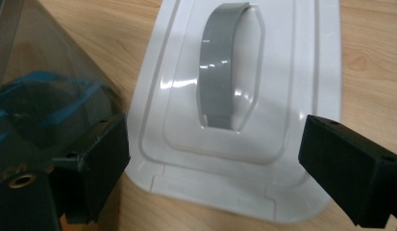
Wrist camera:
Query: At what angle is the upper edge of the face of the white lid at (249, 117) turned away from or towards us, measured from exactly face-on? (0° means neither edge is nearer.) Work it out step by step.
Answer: Normal (right, down, forward): (-0.17, -0.30, -0.94)
Result: 17 degrees away from us
